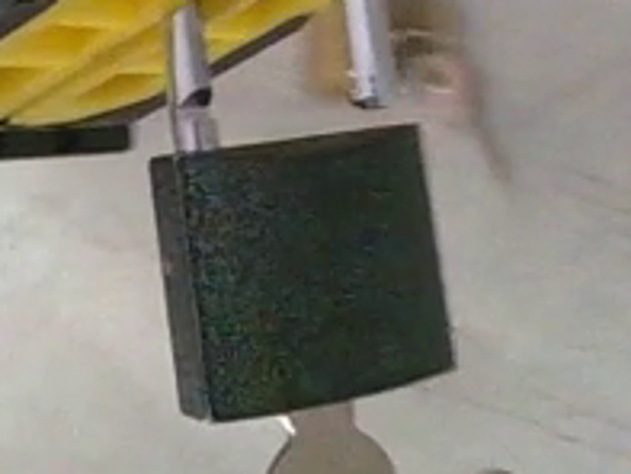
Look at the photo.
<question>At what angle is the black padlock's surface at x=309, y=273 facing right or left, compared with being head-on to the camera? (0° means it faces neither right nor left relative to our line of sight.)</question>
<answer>19 degrees right</answer>
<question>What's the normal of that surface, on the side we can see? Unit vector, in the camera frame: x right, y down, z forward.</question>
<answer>(0.32, 0.03, -0.95)</answer>
